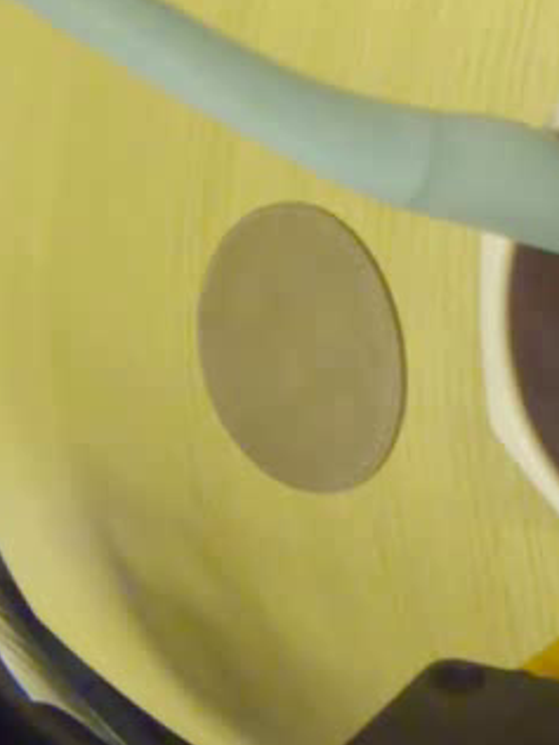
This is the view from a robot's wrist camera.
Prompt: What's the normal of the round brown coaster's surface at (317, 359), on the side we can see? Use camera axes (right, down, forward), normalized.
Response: [-0.73, 0.11, -0.67]

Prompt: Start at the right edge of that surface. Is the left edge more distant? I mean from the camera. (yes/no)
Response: yes

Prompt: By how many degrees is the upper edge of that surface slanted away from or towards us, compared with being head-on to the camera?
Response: towards us by 7°

